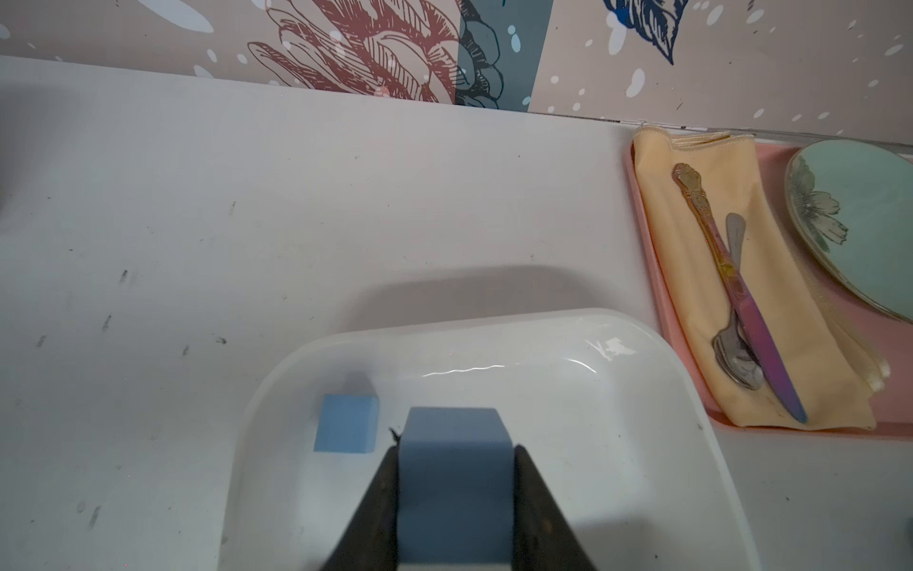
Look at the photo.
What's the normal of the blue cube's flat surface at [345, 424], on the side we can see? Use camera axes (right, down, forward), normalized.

[0.05, -0.37, -0.93]

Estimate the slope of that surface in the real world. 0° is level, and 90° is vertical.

2 deg.

